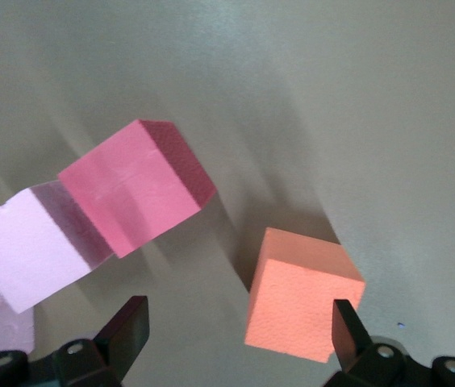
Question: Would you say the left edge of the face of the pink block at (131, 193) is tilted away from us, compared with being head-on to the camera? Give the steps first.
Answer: Normal (right, down, forward): x=-0.13, y=0.20, z=-0.97
Result: yes

